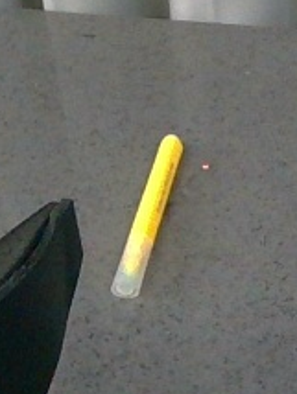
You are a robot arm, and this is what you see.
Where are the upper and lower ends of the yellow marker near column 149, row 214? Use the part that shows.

column 175, row 135 and column 122, row 297

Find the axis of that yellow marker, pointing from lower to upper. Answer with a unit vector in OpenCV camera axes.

[0.22, -0.69, 0.69]

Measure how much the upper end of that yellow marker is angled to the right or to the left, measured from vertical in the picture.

18 deg to the right.

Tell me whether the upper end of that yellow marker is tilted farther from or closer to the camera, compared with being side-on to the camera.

Farther from the camera.

